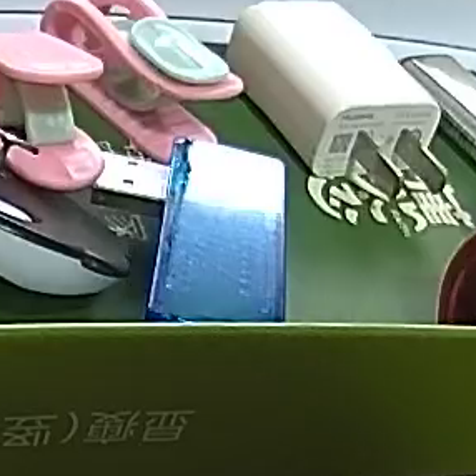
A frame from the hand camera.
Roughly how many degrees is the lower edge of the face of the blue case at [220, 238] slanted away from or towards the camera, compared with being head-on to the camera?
towards by 50°
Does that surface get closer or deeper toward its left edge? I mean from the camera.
closer
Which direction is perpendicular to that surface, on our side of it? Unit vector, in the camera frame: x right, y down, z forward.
x=0.28, y=-0.74, z=-0.61
